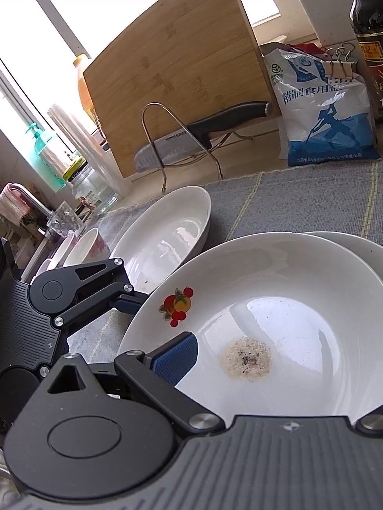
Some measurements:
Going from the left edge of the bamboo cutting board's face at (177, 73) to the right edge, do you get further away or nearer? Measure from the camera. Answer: nearer
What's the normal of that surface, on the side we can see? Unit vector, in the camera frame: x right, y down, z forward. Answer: (-0.58, 0.56, -0.59)
